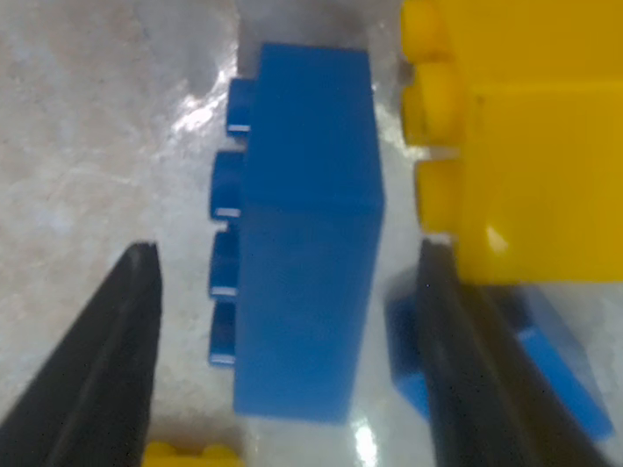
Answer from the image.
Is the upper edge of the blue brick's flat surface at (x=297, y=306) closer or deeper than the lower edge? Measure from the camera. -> closer
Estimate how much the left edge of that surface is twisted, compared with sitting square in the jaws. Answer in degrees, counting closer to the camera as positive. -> -4
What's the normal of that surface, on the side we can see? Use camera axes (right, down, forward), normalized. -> x=-0.02, y=0.76, z=-0.65
